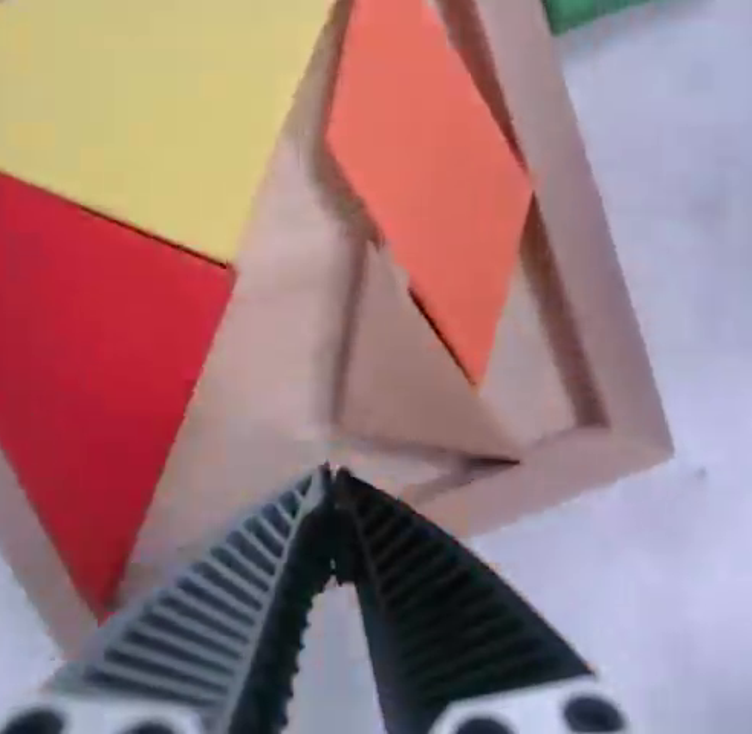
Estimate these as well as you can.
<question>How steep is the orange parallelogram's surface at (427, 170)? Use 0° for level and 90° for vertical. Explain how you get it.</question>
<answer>Normal (right, down, forward): x=0.09, y=0.28, z=-0.96
Up: x=0.09, y=0.30, z=-0.95
Result: 2°.</answer>
